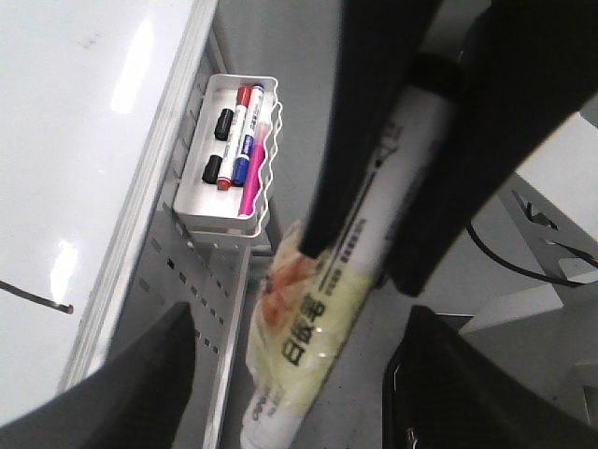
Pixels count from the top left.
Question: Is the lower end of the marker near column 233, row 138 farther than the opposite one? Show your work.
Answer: Ends: lower column 221, row 190; upper column 246, row 85
Axis, upper to lower (right, down, forward): x=-0.11, y=0.87, z=-0.49
Result: No

